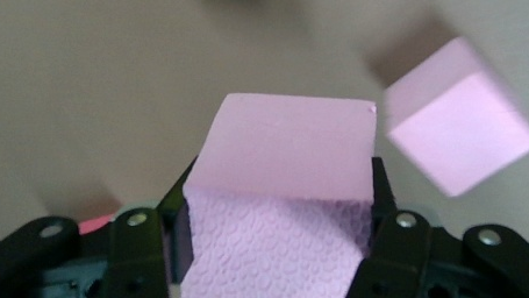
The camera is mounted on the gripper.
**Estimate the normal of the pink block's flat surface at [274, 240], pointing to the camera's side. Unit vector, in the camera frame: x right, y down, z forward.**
[-0.16, 0.43, -0.89]

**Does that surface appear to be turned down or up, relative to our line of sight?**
Down.

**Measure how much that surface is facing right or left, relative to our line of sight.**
9° left.

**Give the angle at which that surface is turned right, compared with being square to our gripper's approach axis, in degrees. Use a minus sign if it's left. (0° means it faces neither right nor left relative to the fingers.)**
-3

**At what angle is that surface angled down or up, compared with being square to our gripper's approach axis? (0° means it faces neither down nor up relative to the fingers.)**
5° down.

